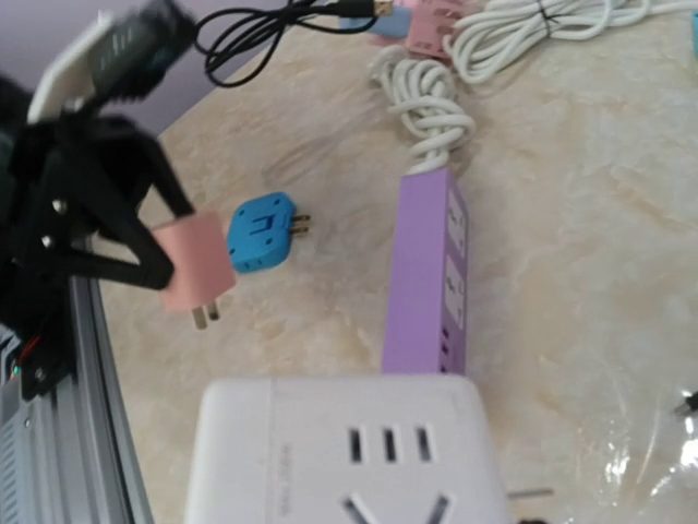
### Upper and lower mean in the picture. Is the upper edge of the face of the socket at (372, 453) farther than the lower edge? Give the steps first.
Normal (right, down, forward): (0.10, -0.82, -0.57)
Result: Yes.

